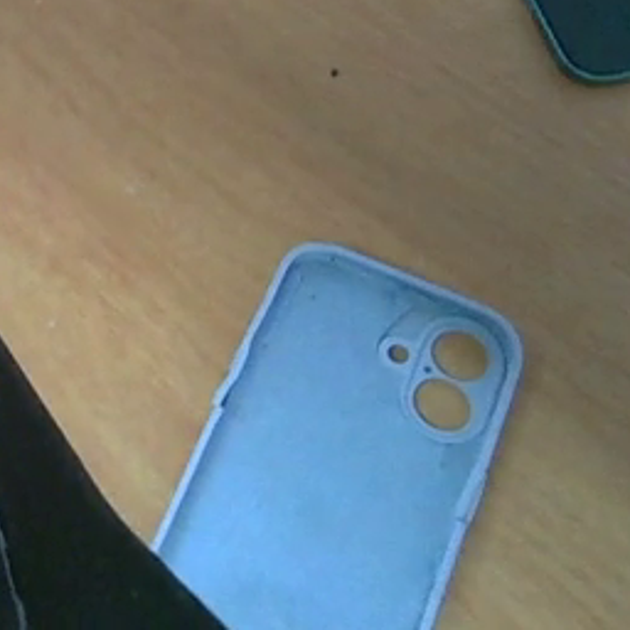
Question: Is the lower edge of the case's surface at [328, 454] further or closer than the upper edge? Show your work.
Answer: Normal (right, down, forward): (0.06, -0.27, -0.96)
Result: Closer

